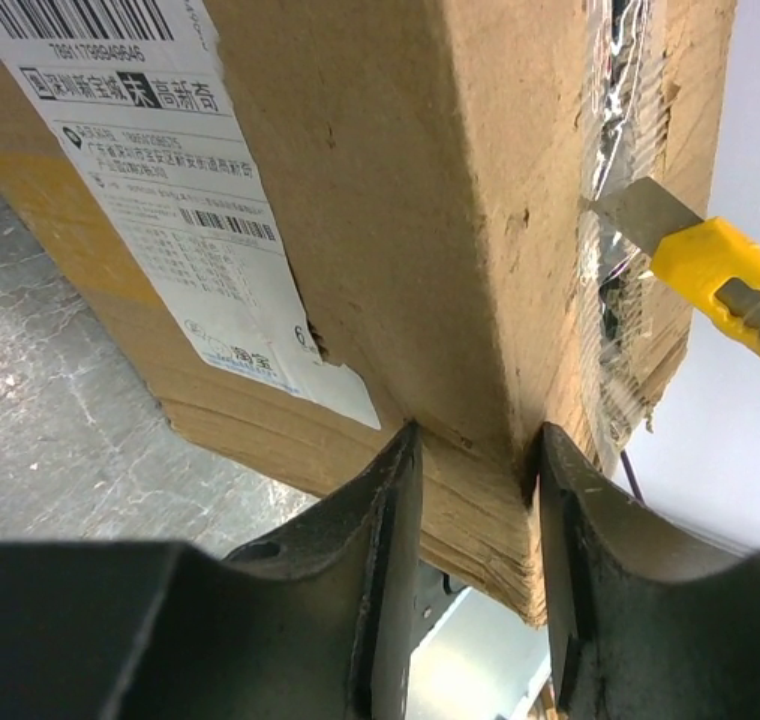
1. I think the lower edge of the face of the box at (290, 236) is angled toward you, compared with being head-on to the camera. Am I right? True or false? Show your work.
Normal (right, down, forward): [-0.56, 0.66, -0.50]
Result: false
